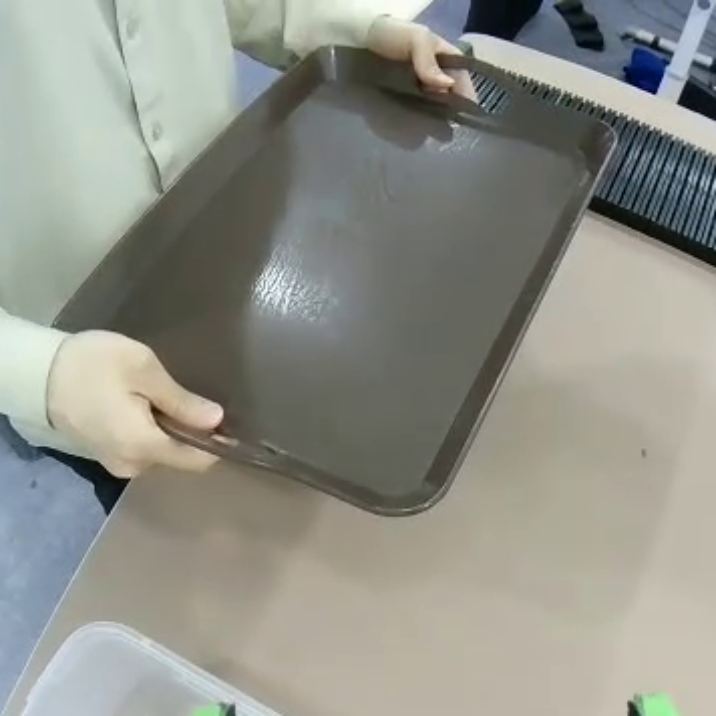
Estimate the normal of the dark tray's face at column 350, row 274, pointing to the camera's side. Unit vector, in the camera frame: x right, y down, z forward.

(-0.06, -0.55, -0.83)

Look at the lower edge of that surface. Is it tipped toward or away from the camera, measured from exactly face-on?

Toward the camera.

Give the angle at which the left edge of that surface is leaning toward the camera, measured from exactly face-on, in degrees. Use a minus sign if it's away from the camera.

-5

